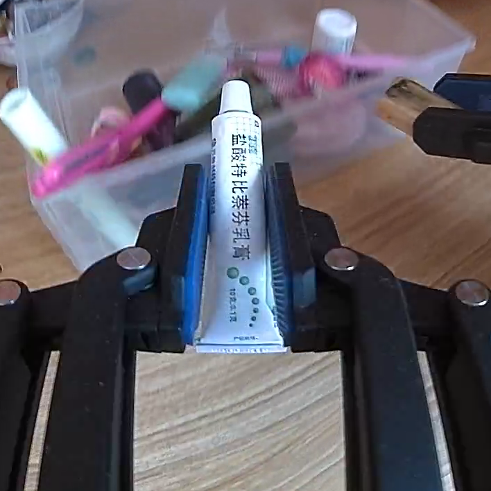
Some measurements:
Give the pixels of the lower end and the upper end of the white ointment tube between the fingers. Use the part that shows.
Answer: <242, 354> and <234, 80>
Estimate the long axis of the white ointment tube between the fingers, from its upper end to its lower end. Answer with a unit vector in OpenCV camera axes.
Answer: (0.03, 0.98, -0.21)
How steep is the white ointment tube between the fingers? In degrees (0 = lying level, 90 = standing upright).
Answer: 15 deg
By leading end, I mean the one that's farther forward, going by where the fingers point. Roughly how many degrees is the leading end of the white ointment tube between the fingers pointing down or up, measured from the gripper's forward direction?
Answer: 39 deg up
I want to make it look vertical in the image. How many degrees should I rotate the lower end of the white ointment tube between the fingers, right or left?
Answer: turn it 2 deg left
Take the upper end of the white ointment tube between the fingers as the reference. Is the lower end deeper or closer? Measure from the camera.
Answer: closer
